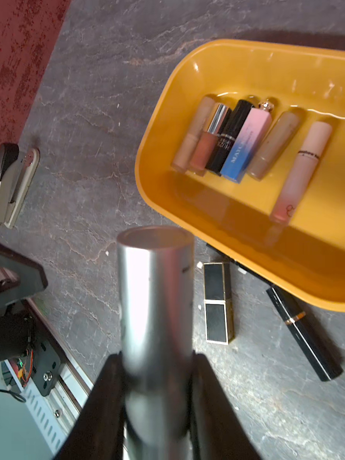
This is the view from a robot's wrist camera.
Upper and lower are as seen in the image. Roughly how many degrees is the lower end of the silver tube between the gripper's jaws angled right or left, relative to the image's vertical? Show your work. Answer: Ends: lower (156, 458); upper (157, 226)
Result: 0 degrees
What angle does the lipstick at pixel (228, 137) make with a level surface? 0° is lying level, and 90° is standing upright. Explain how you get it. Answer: Ends: lower (211, 171); upper (246, 100)
Axis, upper to lower (right, down, forward): (-0.46, 0.88, 0.13)
Up: (-0.47, -0.11, -0.87)
Result: 1 degree
